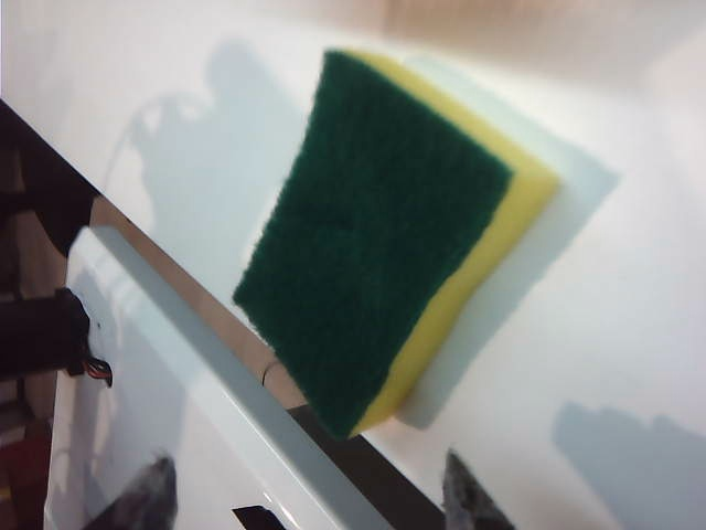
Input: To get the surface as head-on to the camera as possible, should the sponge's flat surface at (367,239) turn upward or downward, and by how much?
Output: Turn it 5 degrees upward
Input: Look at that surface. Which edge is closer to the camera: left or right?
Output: The right edge
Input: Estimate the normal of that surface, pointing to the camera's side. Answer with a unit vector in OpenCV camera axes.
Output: (-0.69, 0.11, -0.72)
